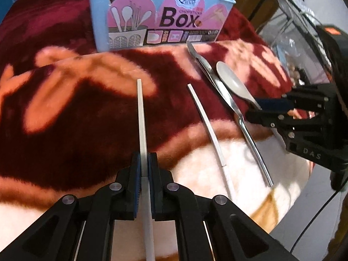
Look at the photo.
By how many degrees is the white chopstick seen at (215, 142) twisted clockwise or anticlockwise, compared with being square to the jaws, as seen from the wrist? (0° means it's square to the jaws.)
23 degrees anticlockwise.
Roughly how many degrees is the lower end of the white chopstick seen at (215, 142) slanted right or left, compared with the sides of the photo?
21 degrees right.
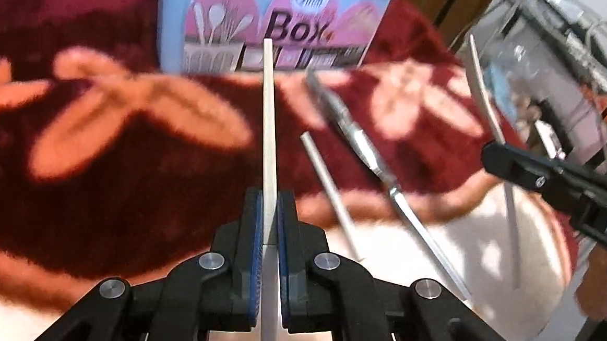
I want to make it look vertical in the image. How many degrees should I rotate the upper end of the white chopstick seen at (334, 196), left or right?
Turn it 25 degrees right.
